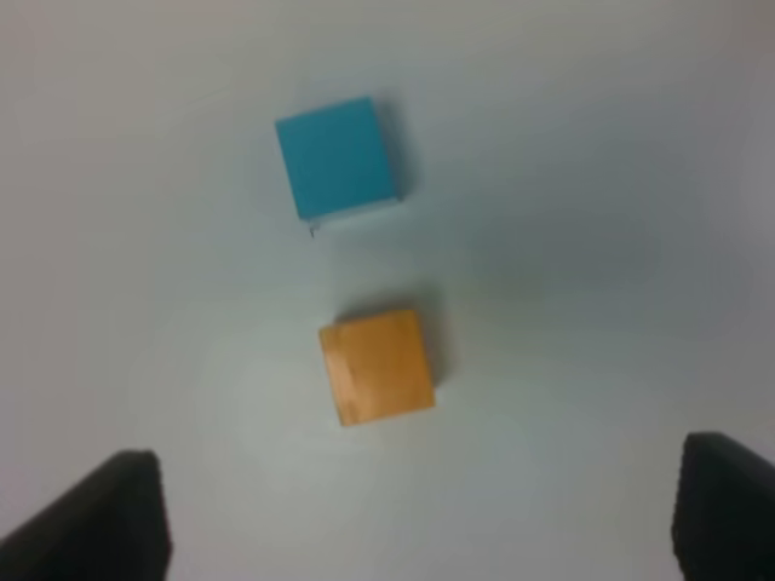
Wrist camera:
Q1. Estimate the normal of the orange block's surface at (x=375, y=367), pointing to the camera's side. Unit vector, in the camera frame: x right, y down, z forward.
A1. (-0.05, 0.03, -1.00)

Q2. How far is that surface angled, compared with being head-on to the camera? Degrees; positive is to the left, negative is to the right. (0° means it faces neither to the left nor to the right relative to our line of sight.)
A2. 4

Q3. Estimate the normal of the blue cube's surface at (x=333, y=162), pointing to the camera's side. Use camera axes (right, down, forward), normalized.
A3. (-0.03, -0.03, -1.00)

